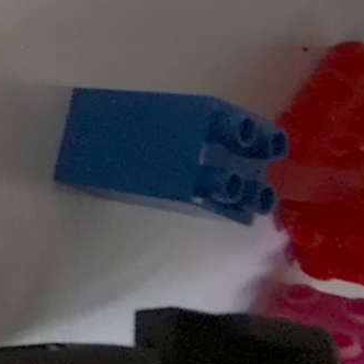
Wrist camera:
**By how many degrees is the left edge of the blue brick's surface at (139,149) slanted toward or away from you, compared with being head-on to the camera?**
Away from me by 28°

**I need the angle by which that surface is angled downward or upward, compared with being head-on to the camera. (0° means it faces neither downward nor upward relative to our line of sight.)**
Upward by 12°

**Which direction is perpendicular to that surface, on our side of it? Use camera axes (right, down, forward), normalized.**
[-0.43, -0.17, -0.89]

